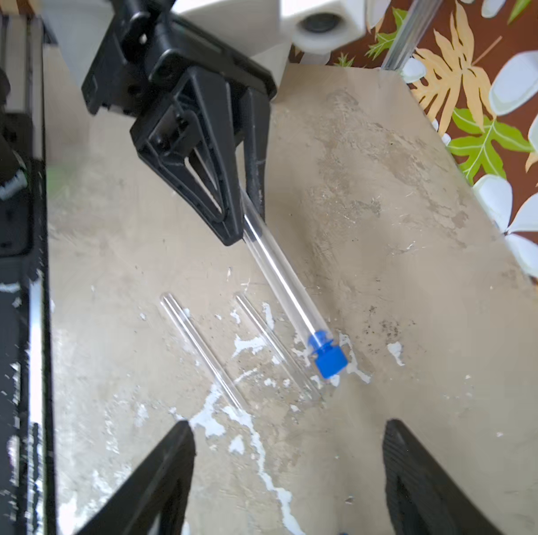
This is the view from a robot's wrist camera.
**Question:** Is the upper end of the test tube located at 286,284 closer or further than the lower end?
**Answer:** further

